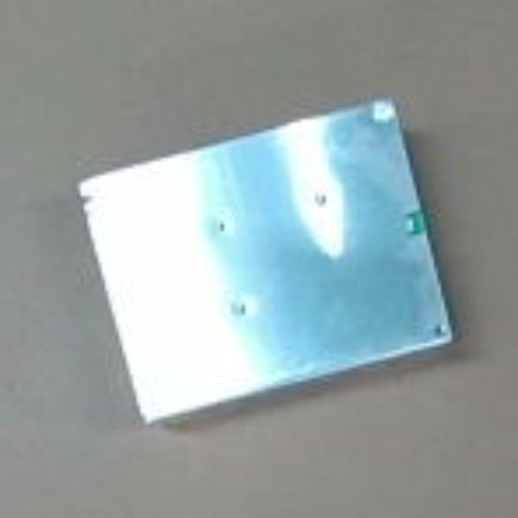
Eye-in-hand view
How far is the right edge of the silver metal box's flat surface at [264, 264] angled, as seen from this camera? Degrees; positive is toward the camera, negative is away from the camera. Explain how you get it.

Normal (right, down, forward): (-0.05, -0.12, -0.99)
Result: 2

